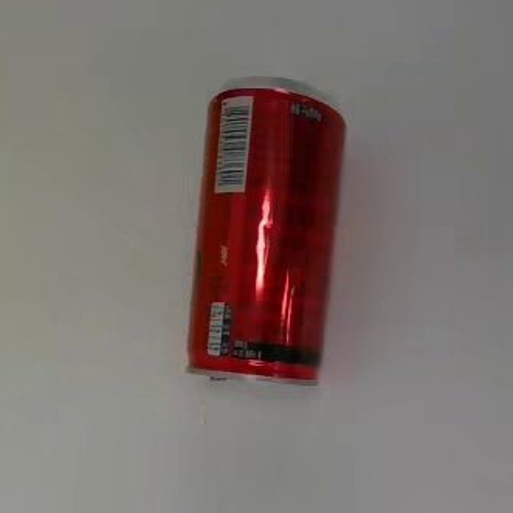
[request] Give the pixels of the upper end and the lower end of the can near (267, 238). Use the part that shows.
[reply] (287, 79) and (249, 379)
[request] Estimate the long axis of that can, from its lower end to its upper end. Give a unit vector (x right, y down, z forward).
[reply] (0.14, -0.98, 0.17)
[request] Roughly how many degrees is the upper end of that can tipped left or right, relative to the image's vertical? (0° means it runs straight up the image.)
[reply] 7 deg right.
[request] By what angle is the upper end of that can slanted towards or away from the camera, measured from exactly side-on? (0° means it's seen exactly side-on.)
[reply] 12 deg away from the camera.
